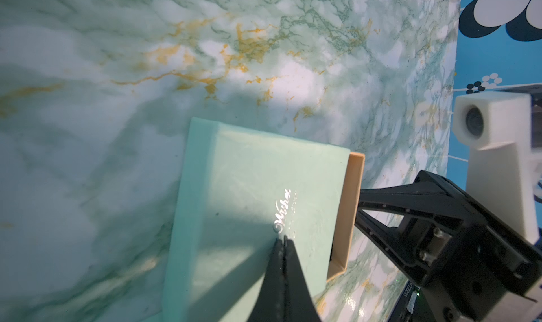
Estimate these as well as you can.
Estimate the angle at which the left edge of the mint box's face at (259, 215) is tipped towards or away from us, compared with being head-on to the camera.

towards by 35 deg

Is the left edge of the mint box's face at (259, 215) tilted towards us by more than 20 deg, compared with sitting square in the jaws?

yes

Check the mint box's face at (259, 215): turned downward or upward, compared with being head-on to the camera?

down

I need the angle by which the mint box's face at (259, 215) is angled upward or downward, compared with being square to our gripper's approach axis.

up by 16 deg

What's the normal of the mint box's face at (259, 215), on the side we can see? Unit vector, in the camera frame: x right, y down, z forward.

x=0.57, y=0.21, z=-0.80

